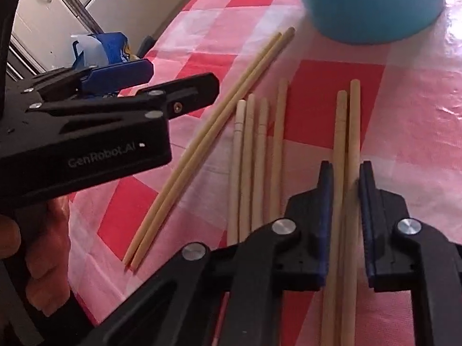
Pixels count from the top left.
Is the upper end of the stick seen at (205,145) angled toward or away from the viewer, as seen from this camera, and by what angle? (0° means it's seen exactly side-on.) Away from the viewer by 3°
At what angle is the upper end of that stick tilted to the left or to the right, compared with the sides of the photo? To the right by 33°
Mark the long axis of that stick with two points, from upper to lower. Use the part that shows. (292,27) and (133,269)
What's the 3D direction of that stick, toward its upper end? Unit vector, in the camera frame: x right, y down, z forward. [0.55, -0.84, 0.01]
